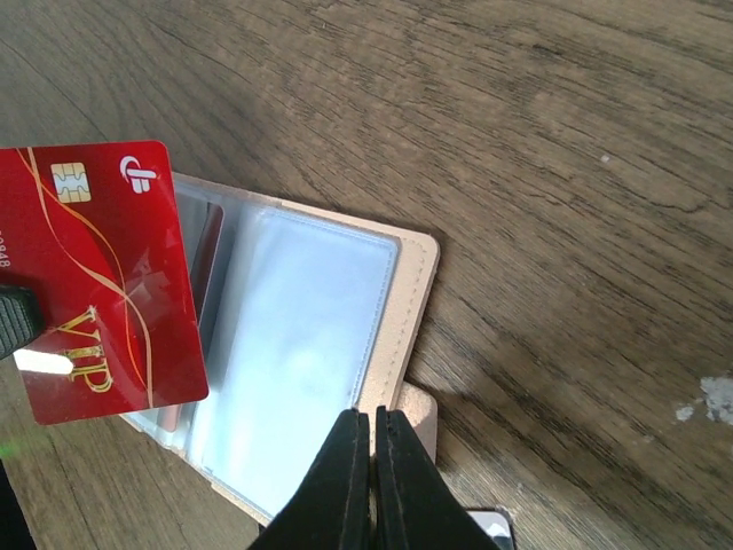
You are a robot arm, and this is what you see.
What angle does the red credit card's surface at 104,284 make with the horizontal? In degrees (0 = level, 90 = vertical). 46°.
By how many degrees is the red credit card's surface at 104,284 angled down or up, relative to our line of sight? Down by 16°.
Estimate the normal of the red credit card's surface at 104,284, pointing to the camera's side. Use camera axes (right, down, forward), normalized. (0.22, 0.25, -0.94)
